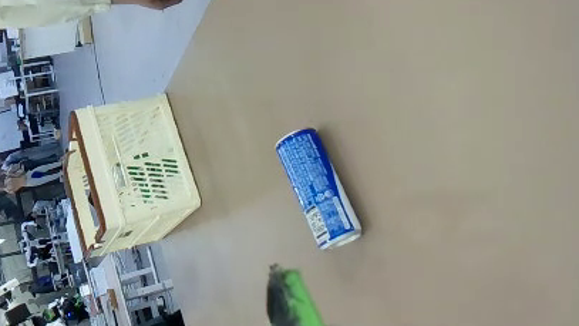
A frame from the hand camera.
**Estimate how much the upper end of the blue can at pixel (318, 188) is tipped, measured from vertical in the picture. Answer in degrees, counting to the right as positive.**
-23

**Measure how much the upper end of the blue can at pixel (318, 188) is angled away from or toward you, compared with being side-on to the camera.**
away by 13 deg

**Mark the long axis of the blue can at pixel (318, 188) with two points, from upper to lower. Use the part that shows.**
(294, 132) and (341, 245)

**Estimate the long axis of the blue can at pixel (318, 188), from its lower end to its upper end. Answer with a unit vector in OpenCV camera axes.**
x=-0.38, y=-0.88, z=0.29

